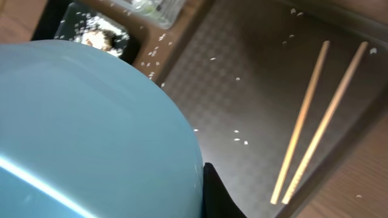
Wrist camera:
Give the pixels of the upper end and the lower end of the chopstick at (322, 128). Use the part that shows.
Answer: (365, 41) and (283, 203)
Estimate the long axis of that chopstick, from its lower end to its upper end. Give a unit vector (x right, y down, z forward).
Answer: (0.40, -0.91, -0.09)
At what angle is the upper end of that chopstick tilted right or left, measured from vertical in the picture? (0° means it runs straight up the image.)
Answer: 27° right
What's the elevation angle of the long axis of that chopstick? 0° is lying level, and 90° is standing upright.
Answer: 0°
